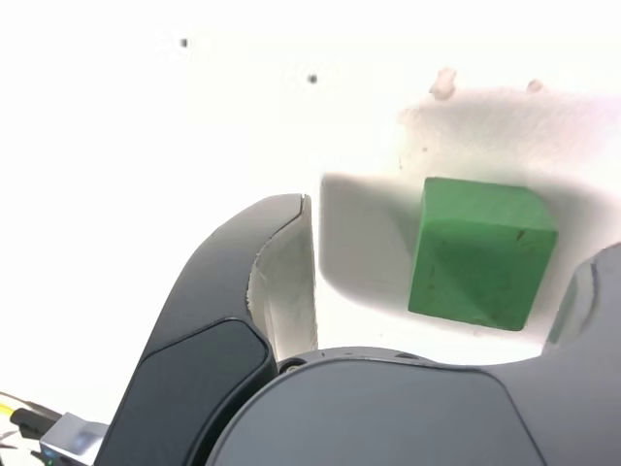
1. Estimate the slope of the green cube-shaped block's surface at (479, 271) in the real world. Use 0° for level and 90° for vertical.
1°
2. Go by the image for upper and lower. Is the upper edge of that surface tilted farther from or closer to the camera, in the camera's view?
closer
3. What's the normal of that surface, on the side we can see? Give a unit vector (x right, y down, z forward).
[-0.27, 0.42, -0.87]
